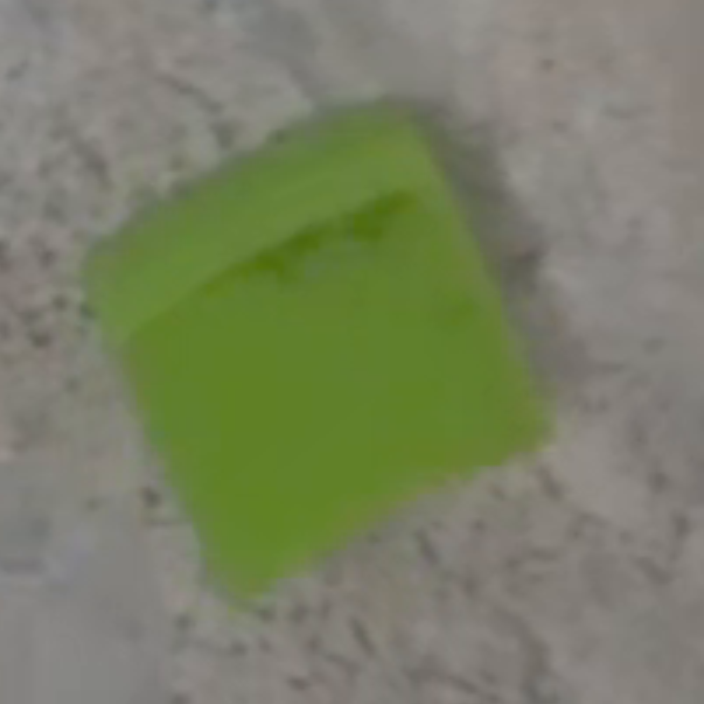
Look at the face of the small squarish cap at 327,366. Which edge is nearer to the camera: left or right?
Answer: left
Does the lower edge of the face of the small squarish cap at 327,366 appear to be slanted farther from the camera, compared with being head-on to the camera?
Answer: yes
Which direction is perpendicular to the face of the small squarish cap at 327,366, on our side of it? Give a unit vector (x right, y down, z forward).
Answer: [0.29, 0.37, -0.88]
